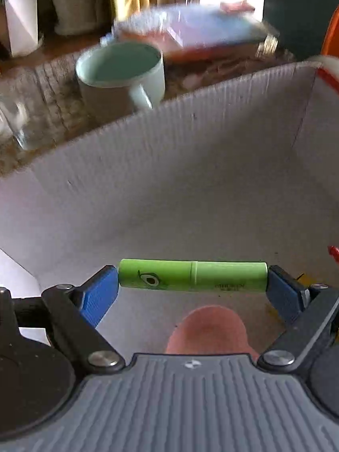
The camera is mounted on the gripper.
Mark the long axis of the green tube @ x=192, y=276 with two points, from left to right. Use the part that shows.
x=118, y=273 and x=267, y=276
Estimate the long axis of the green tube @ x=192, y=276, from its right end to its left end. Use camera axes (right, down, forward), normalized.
x=-0.98, y=0.00, z=0.21
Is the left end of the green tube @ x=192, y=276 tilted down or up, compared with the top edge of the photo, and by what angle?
up by 1 degree
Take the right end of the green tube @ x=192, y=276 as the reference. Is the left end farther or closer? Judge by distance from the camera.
farther
